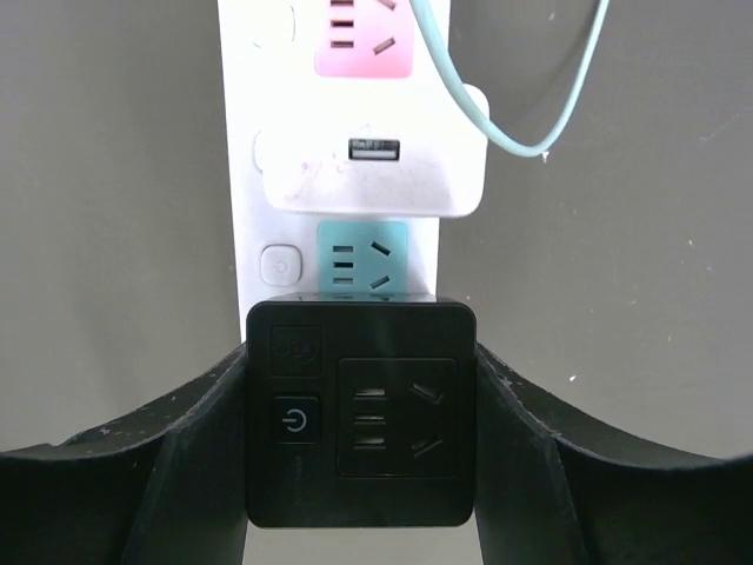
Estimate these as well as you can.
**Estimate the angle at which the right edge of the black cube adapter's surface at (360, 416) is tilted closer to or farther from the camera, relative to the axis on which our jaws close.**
0 degrees.

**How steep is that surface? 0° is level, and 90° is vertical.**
19 degrees.

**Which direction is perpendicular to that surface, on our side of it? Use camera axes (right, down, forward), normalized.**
(0.02, -0.06, -1.00)

